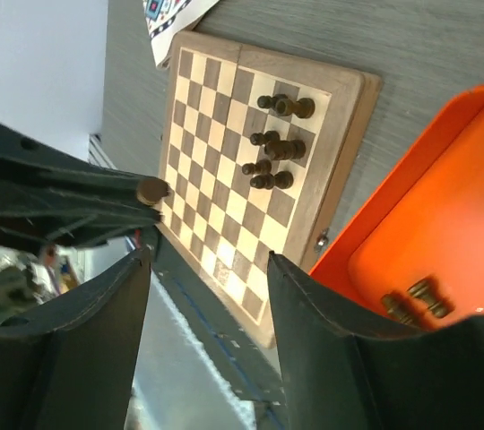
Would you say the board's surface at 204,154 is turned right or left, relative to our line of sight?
left
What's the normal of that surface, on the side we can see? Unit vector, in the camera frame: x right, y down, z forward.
x=-0.77, y=0.15, z=-0.62
